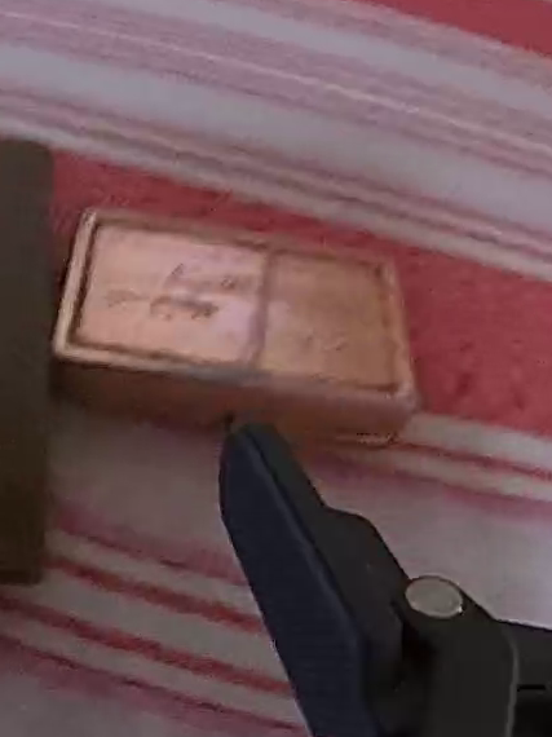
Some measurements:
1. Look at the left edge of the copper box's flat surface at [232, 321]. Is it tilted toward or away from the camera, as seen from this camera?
toward the camera
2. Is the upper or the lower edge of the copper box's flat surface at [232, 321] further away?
the upper edge
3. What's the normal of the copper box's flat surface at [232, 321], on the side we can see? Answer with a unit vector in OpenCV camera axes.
(0.26, -0.56, -0.79)
